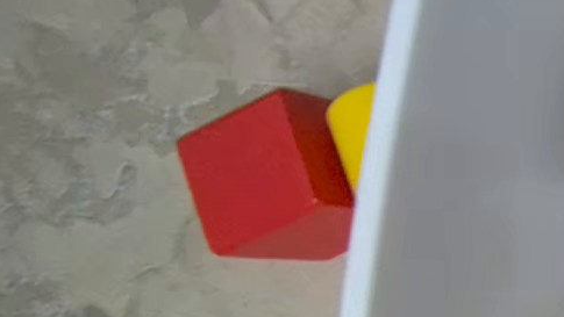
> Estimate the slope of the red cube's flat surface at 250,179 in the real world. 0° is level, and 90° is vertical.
2°
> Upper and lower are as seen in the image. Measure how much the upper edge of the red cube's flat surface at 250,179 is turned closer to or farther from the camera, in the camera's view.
Farther by 8°
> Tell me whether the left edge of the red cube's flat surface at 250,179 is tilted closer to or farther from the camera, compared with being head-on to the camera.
Farther
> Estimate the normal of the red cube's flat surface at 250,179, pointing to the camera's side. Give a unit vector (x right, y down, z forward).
(-0.74, -0.11, -0.66)
